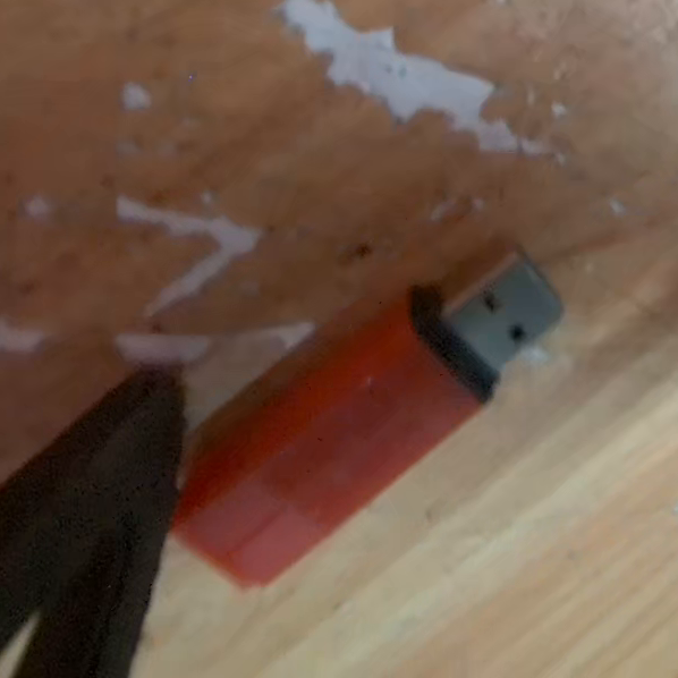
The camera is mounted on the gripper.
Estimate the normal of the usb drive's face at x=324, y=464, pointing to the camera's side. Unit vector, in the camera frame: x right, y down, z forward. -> [0.02, 0.63, -0.78]
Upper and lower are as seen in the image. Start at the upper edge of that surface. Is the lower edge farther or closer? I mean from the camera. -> Farther
